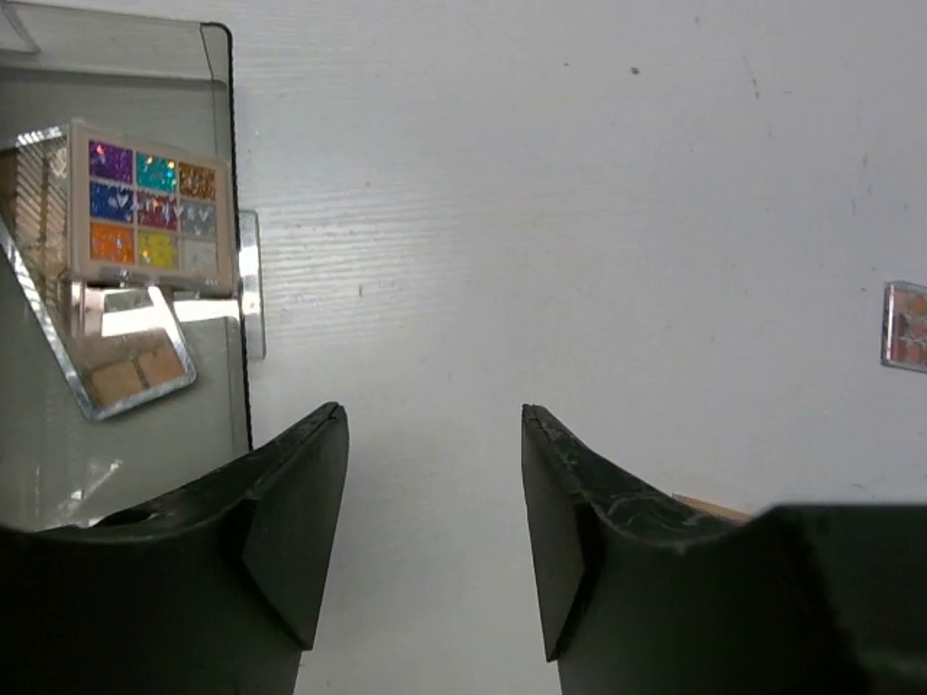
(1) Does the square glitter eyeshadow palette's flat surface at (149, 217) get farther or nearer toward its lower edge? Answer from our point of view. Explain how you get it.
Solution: Normal (right, down, forward): [0.71, -0.15, -0.69]
Result: nearer
